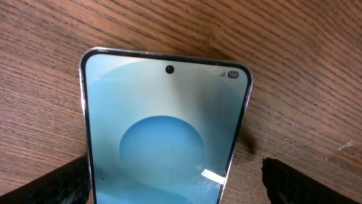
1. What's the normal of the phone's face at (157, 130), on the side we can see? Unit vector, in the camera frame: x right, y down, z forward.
(0.08, 0.38, -0.92)
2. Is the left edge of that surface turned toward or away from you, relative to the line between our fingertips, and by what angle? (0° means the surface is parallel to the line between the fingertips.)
5° toward me
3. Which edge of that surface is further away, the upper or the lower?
the lower edge
